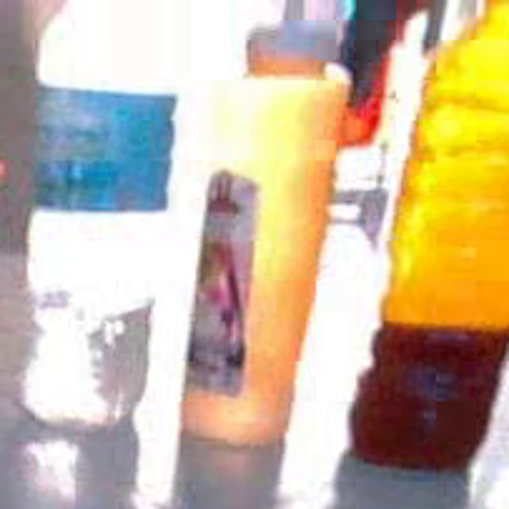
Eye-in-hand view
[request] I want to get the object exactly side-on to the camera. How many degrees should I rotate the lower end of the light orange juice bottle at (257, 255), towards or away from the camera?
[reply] turn it towards the camera by 10 degrees
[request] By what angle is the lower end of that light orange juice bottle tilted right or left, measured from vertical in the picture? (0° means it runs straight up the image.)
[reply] left by 8 degrees
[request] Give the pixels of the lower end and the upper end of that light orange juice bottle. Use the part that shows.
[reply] (230, 445) and (287, 41)
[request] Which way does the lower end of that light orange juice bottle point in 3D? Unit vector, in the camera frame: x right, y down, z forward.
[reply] x=-0.10, y=0.98, z=0.16
